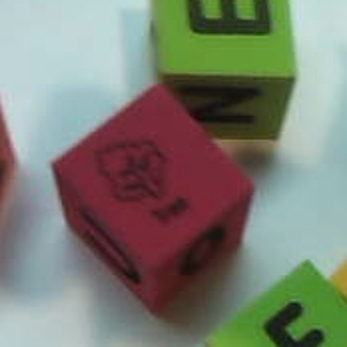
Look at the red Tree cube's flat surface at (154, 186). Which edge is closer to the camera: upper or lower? The lower edge
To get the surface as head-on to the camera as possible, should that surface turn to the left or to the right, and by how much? Turn it 2 degrees to the left
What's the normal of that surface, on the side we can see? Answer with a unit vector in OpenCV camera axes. x=0.05, y=-0.42, z=-0.91
